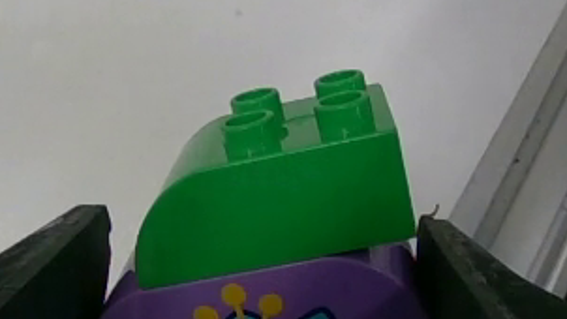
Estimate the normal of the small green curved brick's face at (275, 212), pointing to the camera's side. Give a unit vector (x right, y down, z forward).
(-0.03, 0.19, -0.98)
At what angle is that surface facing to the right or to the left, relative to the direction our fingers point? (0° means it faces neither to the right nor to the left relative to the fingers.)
1° left
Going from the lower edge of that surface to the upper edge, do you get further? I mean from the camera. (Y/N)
N
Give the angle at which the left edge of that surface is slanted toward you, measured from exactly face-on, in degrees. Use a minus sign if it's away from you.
-2
